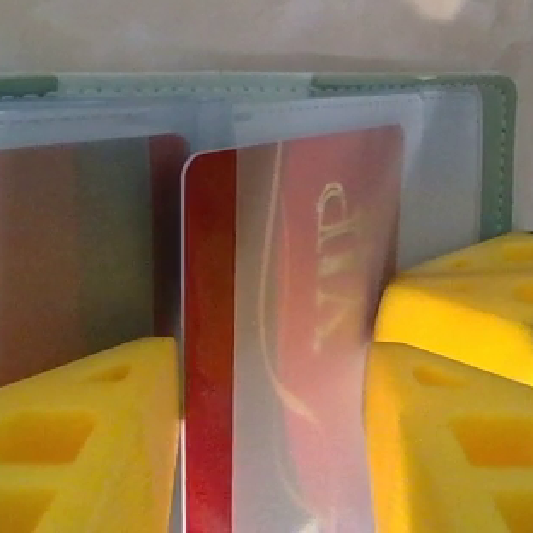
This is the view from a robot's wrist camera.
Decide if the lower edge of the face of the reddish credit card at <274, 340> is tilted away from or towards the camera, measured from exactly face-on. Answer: away
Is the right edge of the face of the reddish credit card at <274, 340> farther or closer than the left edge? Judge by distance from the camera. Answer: farther
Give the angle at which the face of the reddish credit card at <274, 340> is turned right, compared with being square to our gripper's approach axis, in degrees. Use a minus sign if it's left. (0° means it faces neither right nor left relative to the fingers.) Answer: 43
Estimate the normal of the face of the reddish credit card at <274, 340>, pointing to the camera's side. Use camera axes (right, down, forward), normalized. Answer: x=0.66, y=0.26, z=-0.70
